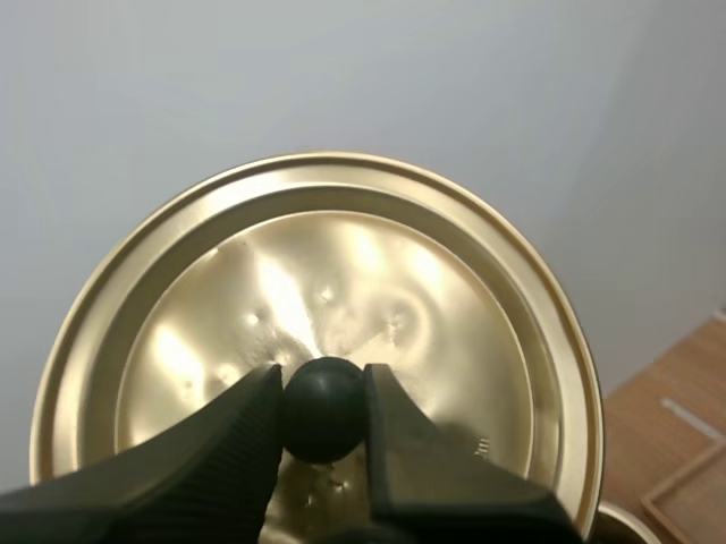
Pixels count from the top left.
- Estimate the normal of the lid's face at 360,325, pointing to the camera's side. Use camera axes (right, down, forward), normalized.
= (-0.03, -0.22, -0.97)
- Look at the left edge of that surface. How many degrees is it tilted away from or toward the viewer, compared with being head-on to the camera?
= 2° away from the viewer
